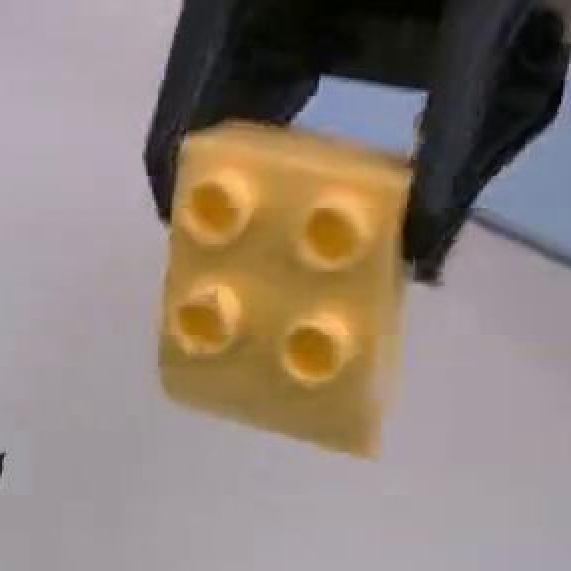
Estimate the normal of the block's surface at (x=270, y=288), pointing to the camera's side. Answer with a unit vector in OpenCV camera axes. (-0.33, 0.36, -0.87)
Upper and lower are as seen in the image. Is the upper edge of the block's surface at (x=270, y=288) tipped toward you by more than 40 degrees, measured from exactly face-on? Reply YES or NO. NO
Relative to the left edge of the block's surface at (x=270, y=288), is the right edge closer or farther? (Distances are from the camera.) Closer
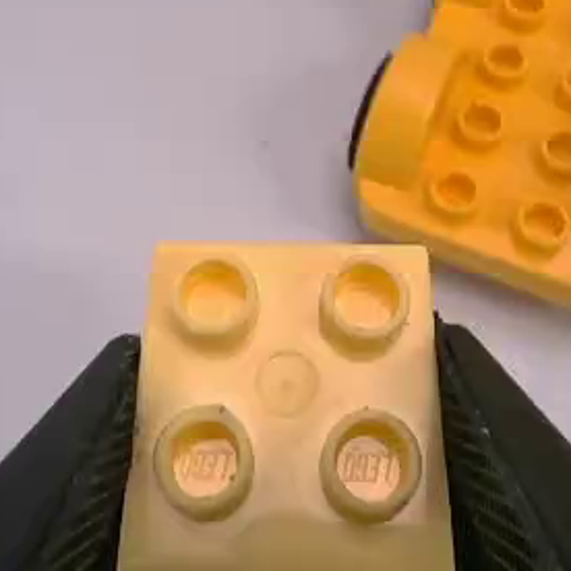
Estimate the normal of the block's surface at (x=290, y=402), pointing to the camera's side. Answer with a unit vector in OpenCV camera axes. (0.02, -0.30, -0.95)
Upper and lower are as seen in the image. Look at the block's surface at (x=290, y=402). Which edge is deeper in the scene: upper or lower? Upper
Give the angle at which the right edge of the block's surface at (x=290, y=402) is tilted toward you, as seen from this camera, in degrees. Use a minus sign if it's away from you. -1
